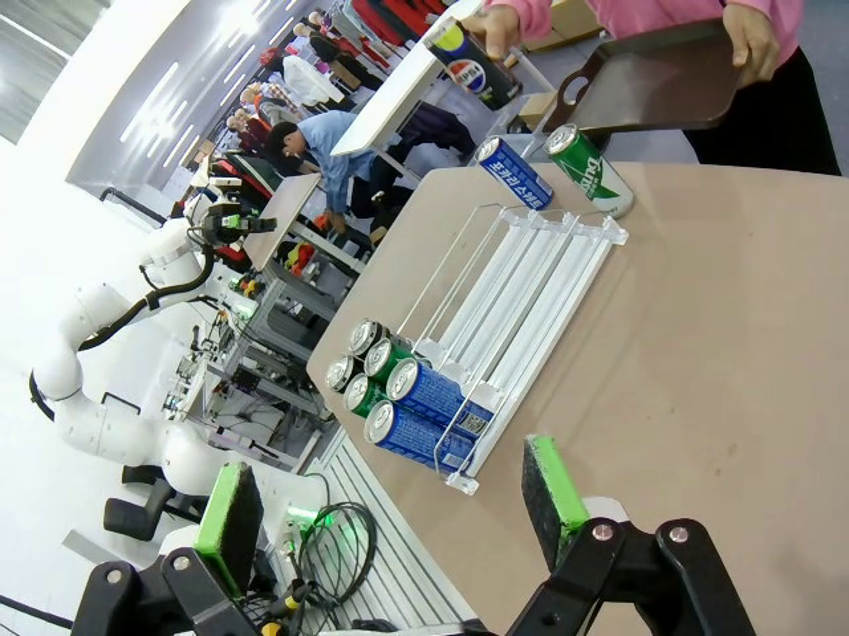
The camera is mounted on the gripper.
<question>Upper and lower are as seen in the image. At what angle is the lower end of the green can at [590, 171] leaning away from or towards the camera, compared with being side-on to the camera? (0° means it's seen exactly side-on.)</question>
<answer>Away from the camera by 27°</answer>
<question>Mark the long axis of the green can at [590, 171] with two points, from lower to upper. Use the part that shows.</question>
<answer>[626, 212] and [553, 132]</answer>
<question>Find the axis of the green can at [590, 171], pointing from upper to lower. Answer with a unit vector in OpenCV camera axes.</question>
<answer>[0.75, 0.53, 0.39]</answer>
